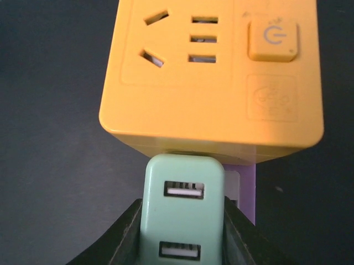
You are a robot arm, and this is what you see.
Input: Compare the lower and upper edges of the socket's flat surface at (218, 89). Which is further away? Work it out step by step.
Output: Normal (right, down, forward): x=-0.04, y=-0.22, z=-0.97
Result: Upper
